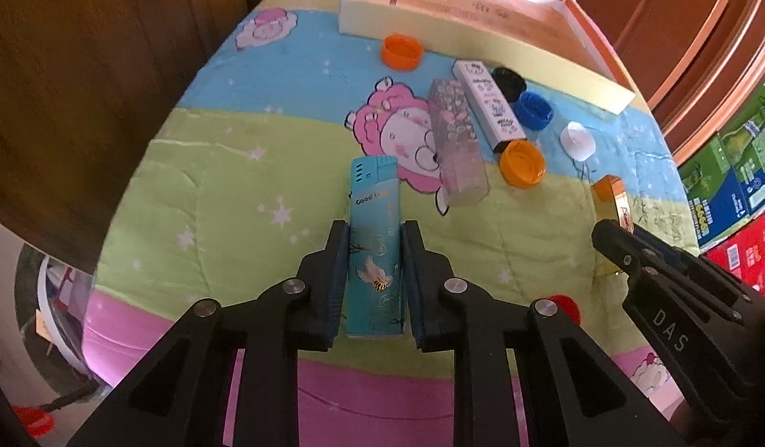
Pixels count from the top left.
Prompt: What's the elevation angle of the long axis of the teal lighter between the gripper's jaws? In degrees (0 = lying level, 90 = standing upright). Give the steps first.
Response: Ends: upper <374, 156>; lower <375, 338>
Axis, lower to upper (right, down, forward): (-0.01, -0.95, 0.31)
Up: (0.16, -0.35, -0.92)
Result: 3 deg

